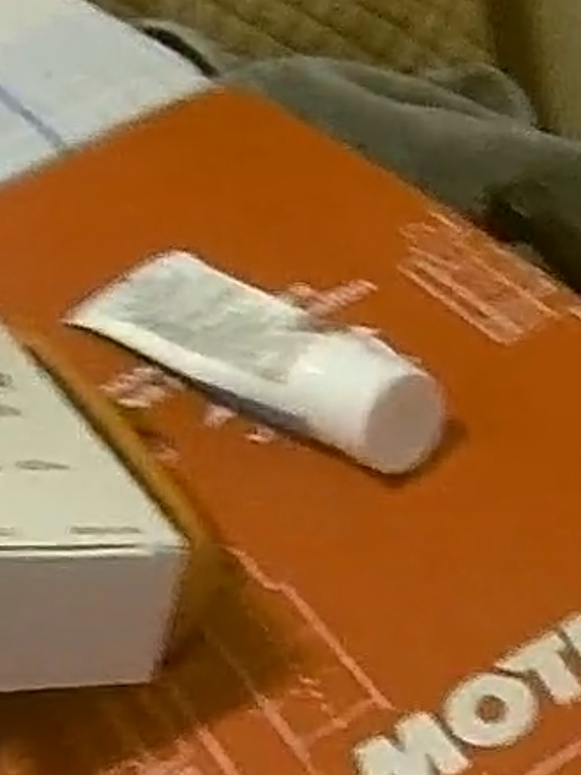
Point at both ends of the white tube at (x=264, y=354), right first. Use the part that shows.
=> (x=440, y=441) and (x=86, y=273)
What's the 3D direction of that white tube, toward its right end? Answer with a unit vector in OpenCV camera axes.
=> (0.57, 0.29, -0.77)
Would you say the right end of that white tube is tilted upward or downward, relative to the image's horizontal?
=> Down.
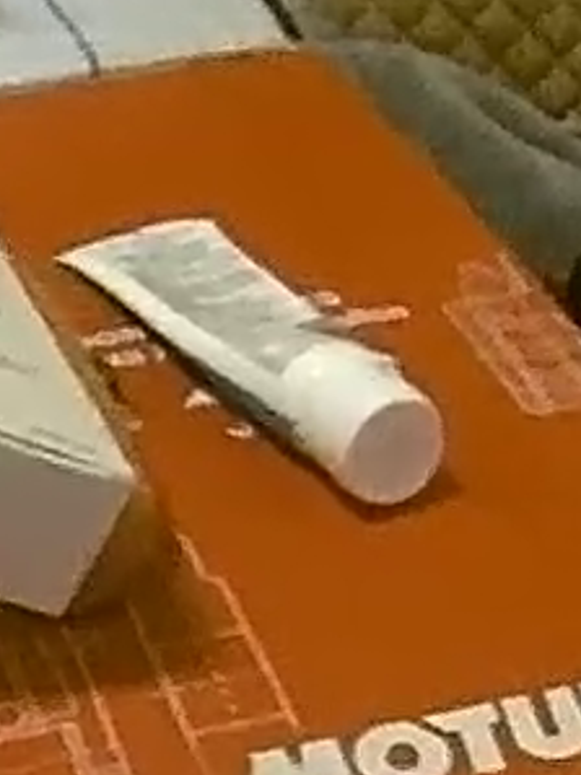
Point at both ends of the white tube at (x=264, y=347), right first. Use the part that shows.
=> (x=429, y=483) and (x=94, y=217)
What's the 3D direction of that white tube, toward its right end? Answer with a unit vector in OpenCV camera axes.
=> (0.47, 0.38, -0.80)
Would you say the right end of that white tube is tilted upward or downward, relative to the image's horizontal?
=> Down.
